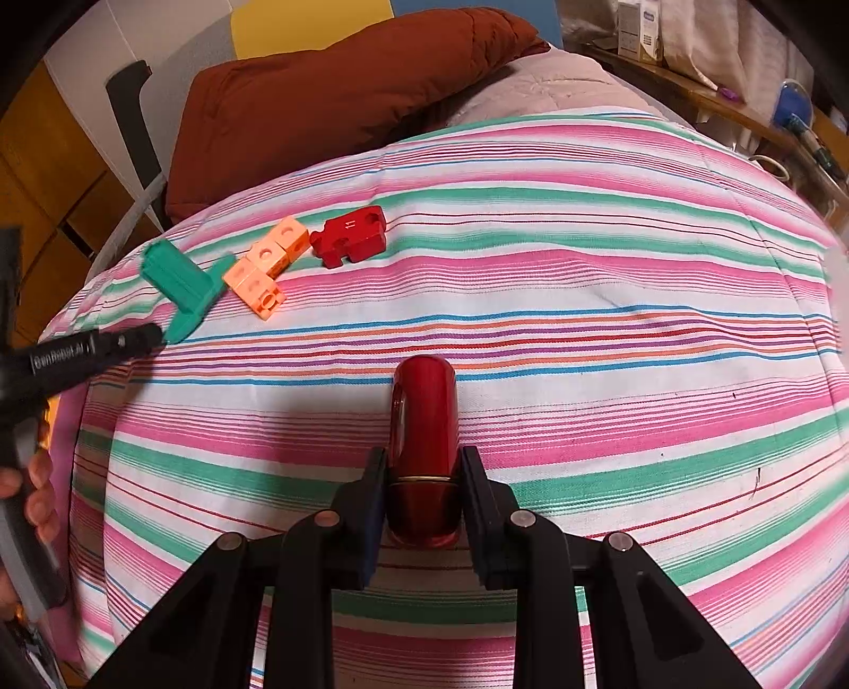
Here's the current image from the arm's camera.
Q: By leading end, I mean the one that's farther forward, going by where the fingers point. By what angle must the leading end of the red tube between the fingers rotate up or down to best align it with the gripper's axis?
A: turn it 48 degrees down
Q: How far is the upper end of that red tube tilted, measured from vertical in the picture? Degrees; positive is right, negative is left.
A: -1
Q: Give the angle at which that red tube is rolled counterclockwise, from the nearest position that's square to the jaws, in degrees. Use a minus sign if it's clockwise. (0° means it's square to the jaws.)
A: 2
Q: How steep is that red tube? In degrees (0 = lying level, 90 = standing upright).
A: 2 degrees
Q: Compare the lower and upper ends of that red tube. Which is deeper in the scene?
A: upper
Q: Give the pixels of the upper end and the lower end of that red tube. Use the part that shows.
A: column 419, row 355 and column 424, row 548
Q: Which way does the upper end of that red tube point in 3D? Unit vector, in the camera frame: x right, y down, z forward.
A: [-0.02, -0.85, 0.53]
